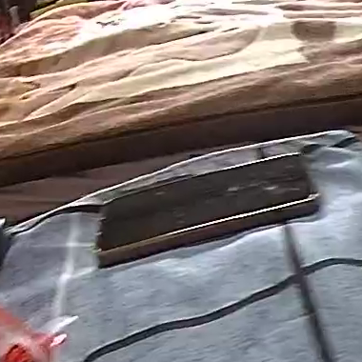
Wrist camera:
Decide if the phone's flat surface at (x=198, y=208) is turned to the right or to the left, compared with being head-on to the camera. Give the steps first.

Normal (right, down, forward): (-0.25, -0.86, -0.45)
Result: left

